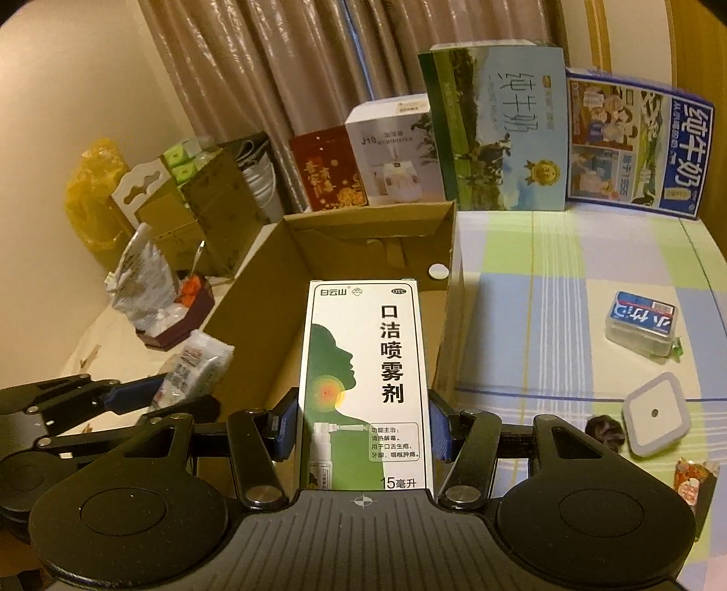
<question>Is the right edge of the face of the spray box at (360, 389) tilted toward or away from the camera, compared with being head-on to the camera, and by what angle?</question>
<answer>Toward by 2°.</answer>
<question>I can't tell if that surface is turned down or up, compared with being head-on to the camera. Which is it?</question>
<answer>Up.</answer>
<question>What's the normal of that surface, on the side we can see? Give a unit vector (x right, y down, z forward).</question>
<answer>x=-0.02, y=-0.58, z=-0.81</answer>
